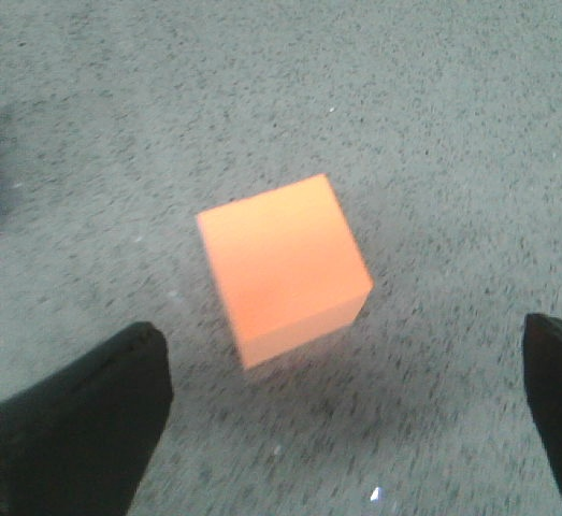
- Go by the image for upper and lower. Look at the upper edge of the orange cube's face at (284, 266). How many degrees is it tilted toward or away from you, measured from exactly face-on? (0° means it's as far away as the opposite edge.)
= 18° away
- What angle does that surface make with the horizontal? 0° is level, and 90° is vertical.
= 2°
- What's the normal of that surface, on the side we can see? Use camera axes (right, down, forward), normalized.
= x=0.03, y=-0.33, z=-0.95
